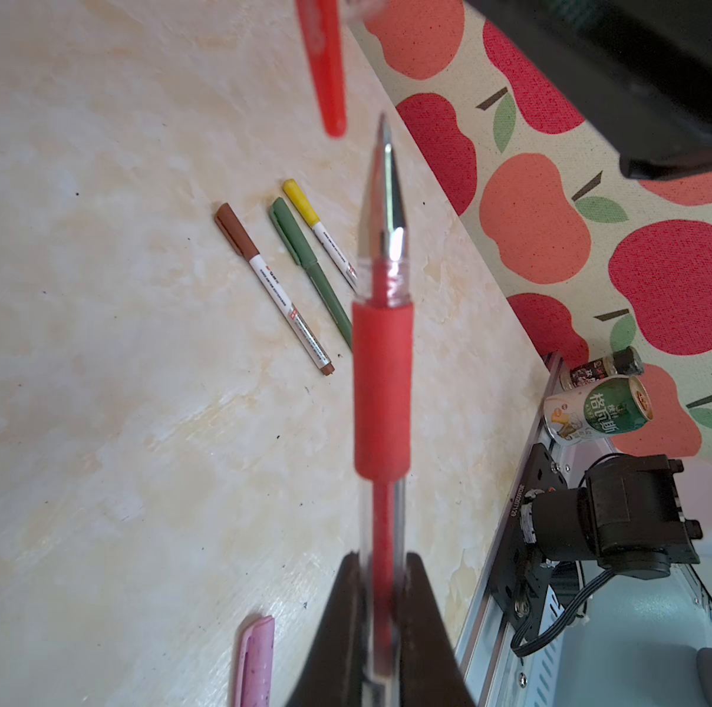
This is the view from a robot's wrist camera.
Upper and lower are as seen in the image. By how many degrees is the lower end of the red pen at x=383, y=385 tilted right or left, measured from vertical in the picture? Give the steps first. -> Ends: lower x=383, y=691; upper x=383, y=115
Result: 0°
